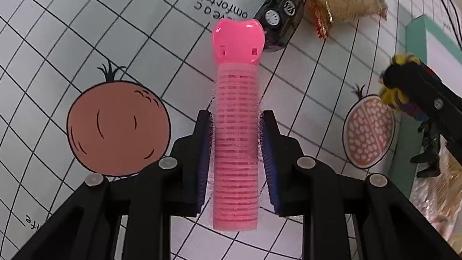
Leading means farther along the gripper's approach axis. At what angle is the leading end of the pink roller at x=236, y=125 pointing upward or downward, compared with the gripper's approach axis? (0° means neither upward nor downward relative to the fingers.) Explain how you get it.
Ends: upper x=237, y=18; lower x=235, y=230
Axis, lower to upper (right, down, forward): x=0.01, y=-1.00, z=0.05
Fingers: x=0.00, y=-0.54, z=0.84
Result: upward by 54°
